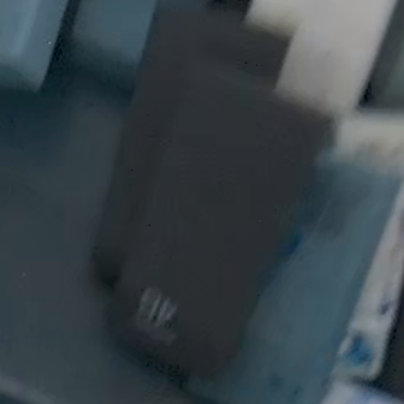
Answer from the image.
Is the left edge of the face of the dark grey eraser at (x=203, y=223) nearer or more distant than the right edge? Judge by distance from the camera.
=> More distant
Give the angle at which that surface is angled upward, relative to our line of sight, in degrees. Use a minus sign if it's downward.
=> -2
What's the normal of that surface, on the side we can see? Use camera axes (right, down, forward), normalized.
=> x=-0.15, y=0.01, z=-0.99
